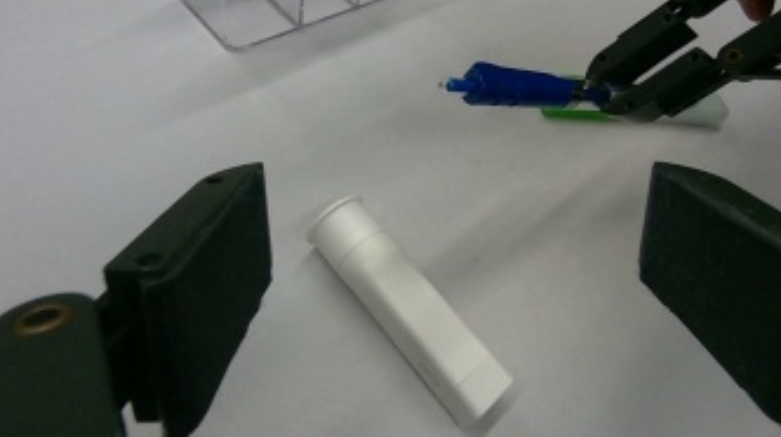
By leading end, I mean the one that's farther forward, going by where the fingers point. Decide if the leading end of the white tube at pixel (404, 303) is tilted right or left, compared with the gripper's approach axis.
Left.

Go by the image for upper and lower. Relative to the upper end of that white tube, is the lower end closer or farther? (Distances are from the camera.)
Closer.

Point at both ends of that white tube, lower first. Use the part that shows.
(491, 404) and (325, 211)

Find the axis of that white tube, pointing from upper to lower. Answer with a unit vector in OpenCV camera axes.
[0.65, 0.71, -0.28]

